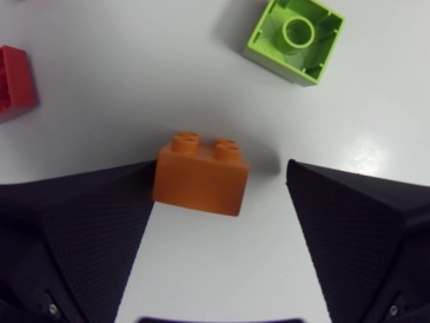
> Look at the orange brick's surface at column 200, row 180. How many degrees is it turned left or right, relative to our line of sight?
4 degrees left
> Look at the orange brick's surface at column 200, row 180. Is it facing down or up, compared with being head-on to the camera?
down
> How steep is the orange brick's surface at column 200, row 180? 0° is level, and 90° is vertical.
1 degree
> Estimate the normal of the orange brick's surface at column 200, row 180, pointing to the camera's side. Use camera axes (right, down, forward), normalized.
(-0.02, 0.23, -0.97)
